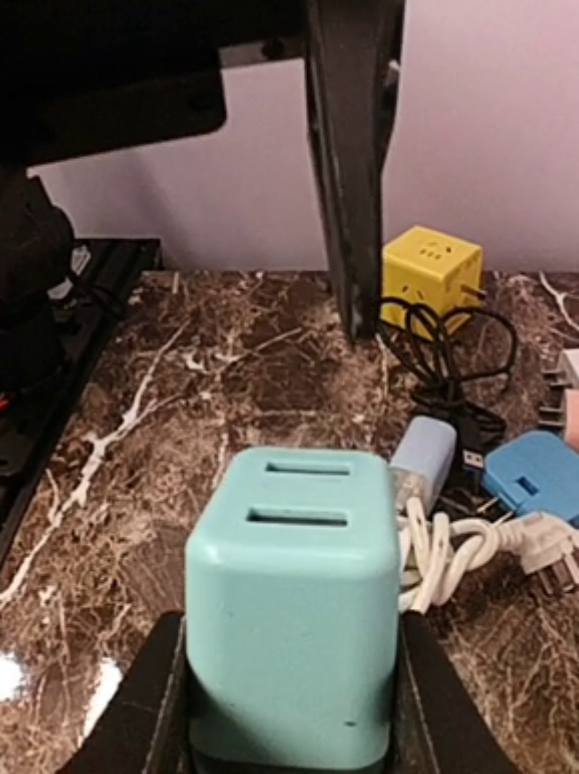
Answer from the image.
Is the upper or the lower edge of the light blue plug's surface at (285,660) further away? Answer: The lower edge.
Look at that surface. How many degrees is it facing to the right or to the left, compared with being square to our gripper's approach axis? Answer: 5 degrees to the left.
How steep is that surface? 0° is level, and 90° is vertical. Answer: 61 degrees.
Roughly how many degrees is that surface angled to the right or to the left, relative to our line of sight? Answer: 6 degrees to the left.
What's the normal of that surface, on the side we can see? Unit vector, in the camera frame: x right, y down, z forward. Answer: [-0.08, 0.19, -0.98]
